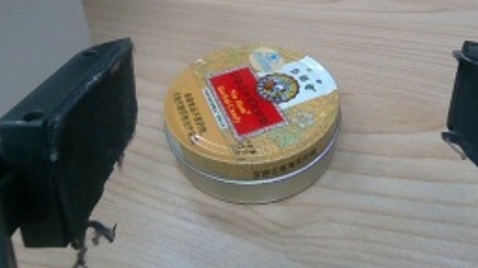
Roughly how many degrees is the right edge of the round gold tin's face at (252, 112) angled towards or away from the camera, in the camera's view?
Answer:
towards by 4°
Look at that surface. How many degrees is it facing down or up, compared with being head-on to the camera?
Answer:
up by 45°
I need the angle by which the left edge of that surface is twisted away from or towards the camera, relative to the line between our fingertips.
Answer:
away by 3°
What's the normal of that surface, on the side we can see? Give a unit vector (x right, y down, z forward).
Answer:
(-0.07, -0.68, -0.73)
